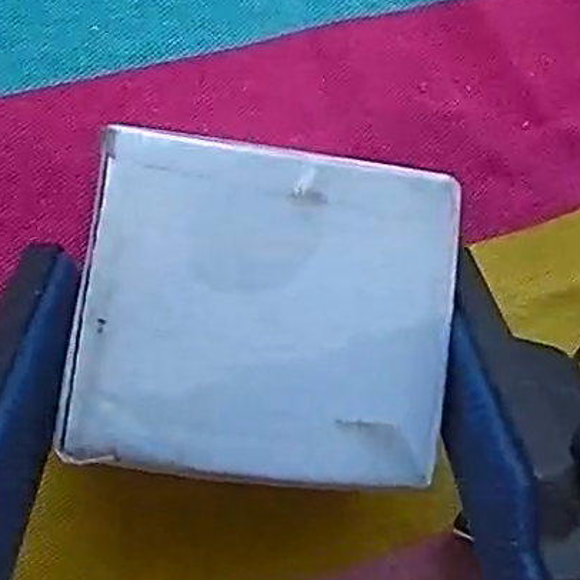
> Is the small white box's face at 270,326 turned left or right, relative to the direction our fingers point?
Right
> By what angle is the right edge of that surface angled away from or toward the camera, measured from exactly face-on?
10 degrees away
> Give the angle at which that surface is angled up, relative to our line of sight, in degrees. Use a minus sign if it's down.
3
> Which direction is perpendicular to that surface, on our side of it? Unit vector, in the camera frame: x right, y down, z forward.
[0.19, -0.10, -0.98]
